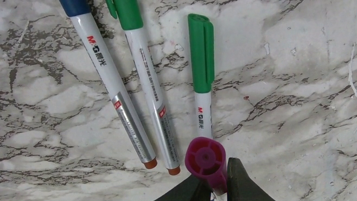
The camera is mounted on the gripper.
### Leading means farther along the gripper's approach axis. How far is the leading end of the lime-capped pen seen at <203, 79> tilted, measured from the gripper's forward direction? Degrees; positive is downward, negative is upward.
-73

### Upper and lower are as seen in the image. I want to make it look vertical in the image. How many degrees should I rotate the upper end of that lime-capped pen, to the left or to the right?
turn it 2° right

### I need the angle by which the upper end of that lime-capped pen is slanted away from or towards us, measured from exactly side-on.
22° towards

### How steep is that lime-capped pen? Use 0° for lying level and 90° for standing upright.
1°

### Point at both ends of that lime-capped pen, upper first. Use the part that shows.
<201, 13> and <205, 138>

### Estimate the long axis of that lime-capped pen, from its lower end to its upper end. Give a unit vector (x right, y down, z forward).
[-0.08, -0.90, -0.43]

